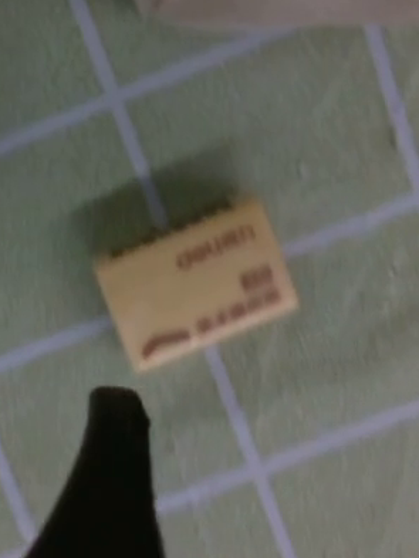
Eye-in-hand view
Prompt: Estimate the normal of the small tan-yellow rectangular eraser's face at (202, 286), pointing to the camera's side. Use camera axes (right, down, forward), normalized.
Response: (0.21, 0.18, -0.96)

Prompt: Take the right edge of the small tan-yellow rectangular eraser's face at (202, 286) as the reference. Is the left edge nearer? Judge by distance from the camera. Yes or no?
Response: yes

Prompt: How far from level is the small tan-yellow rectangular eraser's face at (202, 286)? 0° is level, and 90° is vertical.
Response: 3 deg

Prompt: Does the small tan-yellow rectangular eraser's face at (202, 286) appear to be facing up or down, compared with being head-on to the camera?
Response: down

